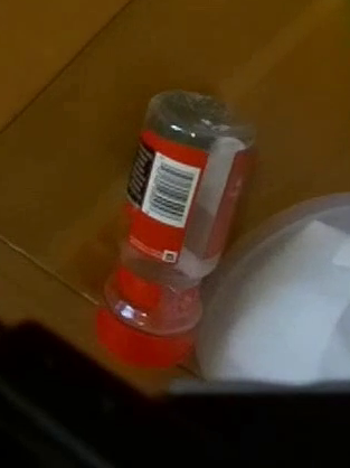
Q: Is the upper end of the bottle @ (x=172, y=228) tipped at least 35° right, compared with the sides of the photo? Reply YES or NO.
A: NO
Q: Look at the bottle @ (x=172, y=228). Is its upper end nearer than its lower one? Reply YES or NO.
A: YES
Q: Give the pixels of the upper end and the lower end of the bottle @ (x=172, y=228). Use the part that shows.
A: (x=210, y=97) and (x=132, y=364)
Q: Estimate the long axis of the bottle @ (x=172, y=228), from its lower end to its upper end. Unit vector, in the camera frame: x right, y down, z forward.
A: [0.24, -0.79, -0.56]
